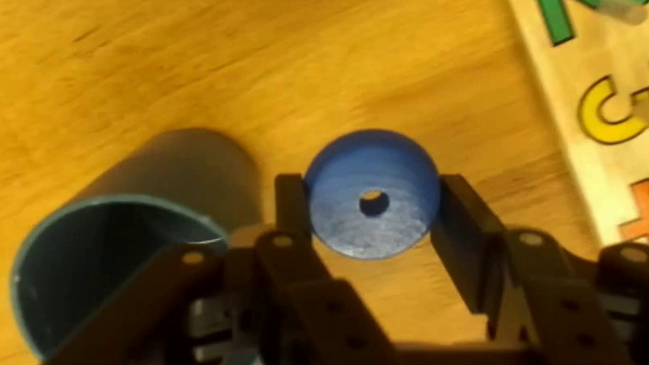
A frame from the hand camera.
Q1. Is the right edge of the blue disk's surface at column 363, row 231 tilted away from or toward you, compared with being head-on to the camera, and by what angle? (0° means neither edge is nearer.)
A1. away from me by 6 degrees

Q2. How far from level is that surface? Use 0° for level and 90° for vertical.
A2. 7 degrees

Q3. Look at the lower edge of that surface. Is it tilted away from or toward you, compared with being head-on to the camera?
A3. away from me

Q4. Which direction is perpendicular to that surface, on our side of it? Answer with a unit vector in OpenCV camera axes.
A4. (0.04, 0.29, -0.96)

